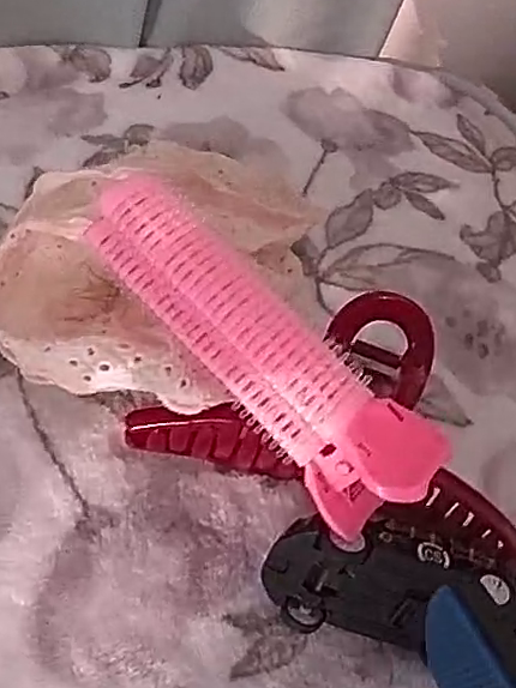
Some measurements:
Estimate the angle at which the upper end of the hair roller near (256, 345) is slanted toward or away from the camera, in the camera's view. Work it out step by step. Ends: upper (100, 184); lower (408, 510)
Axis, lower to upper (right, down, forward): (-0.68, -0.72, 0.09)
Result: Away by 5°
